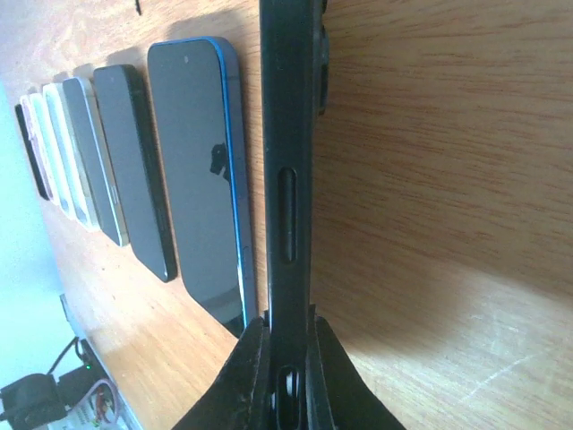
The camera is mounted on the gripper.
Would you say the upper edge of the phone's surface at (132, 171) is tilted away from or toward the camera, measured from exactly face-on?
Toward
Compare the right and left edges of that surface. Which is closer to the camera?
Right
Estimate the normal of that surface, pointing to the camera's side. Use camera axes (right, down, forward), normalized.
x=-0.73, y=0.29, z=-0.62
